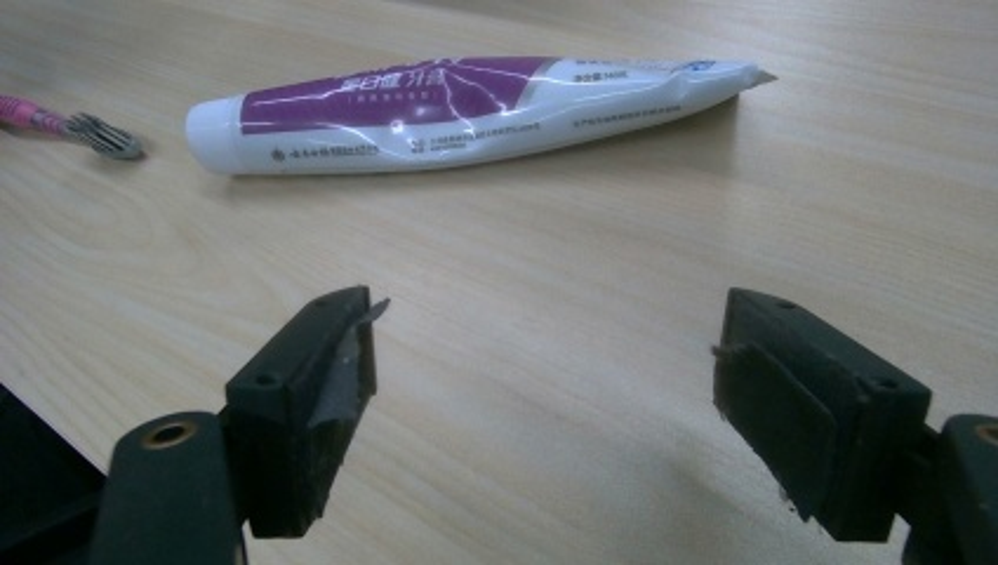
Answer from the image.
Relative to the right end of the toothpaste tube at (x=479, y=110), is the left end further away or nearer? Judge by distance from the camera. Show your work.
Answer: Ends: left (x=189, y=144); right (x=770, y=79)
Axis, right to left (right, down, forward): x=-0.98, y=0.04, z=0.20
Result: further away
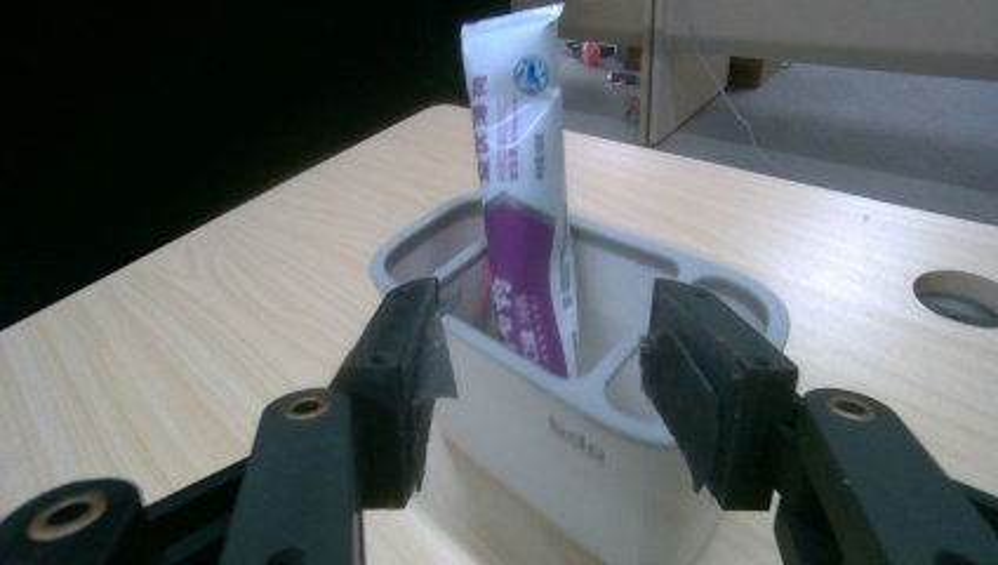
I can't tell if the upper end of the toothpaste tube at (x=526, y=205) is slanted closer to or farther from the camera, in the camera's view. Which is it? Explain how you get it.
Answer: Ends: upper (x=506, y=12); lower (x=543, y=380)
Axis, lower to upper (right, down, forward): x=-0.12, y=-0.93, z=-0.34
Result: closer
